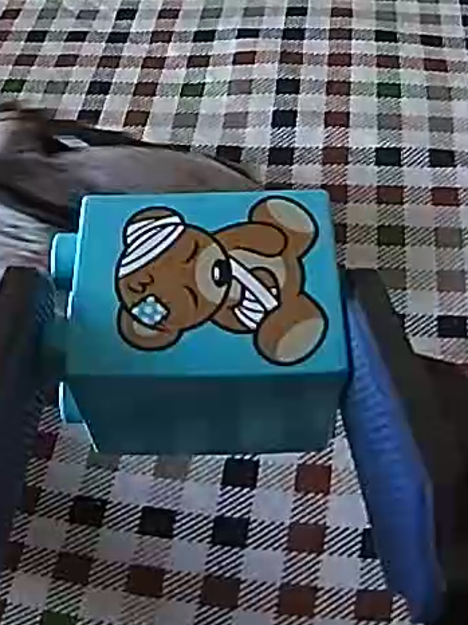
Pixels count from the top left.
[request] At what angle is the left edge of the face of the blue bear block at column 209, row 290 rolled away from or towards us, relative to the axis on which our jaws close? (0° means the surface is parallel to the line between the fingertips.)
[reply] Away by 4°
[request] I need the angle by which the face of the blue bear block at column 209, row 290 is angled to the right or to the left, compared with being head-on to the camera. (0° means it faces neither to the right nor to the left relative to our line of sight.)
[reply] Left by 2°
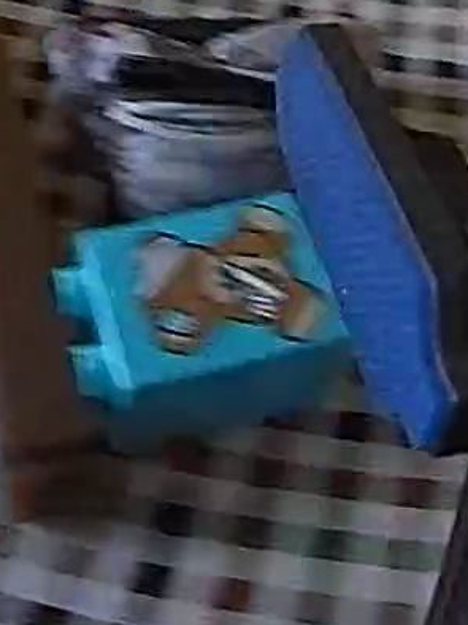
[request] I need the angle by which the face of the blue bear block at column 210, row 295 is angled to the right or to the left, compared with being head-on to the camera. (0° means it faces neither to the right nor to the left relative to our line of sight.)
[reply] Right by 7°
